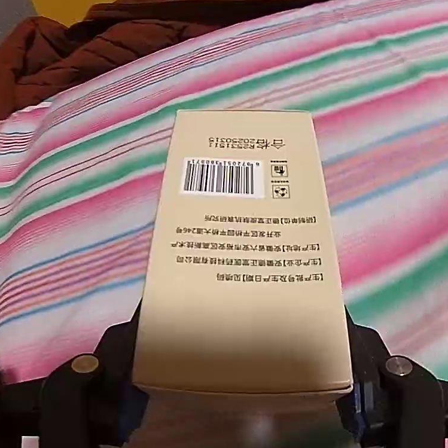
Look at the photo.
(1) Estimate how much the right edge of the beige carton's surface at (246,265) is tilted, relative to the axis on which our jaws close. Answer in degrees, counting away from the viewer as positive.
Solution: 2
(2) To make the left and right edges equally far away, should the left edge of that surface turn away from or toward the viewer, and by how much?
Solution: Turn it 3 degrees away from the viewer.
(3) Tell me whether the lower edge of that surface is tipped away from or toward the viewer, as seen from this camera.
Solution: Toward.
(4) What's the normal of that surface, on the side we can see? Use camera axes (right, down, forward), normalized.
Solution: x=0.00, y=-0.57, z=-0.82
